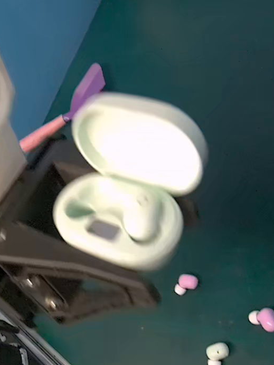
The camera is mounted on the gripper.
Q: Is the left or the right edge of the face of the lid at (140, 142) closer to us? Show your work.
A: Normal (right, down, forward): (-0.41, 0.61, -0.68)
Result: right
